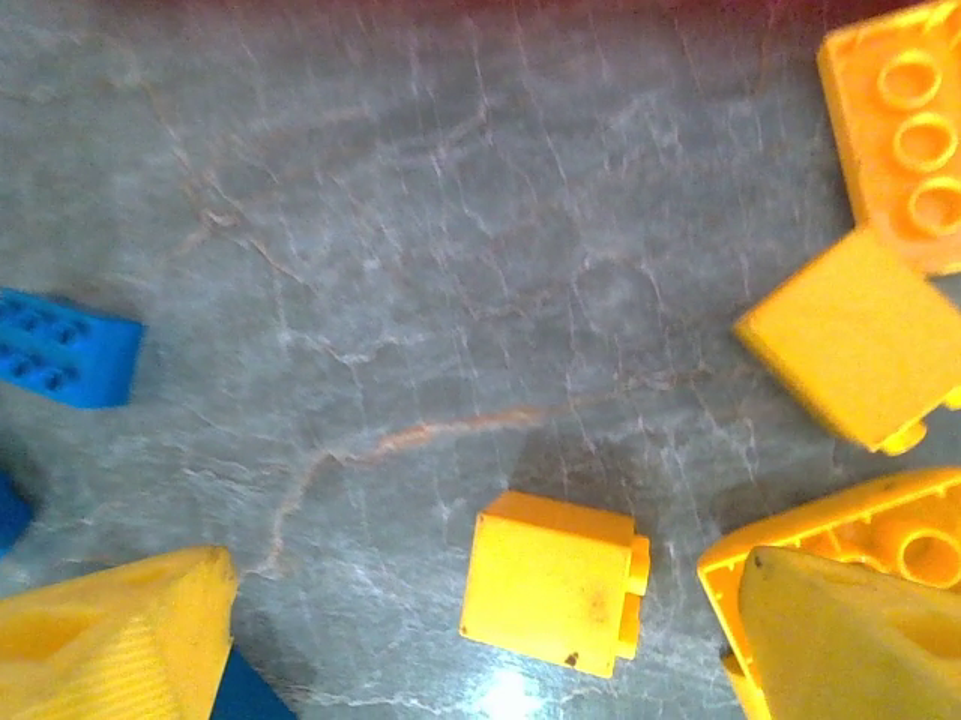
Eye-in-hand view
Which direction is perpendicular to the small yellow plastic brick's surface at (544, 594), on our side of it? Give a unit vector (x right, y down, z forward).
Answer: [-0.27, -0.02, -0.96]
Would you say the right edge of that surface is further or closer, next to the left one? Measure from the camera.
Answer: closer
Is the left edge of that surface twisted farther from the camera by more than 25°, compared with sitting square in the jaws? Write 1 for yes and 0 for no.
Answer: 0
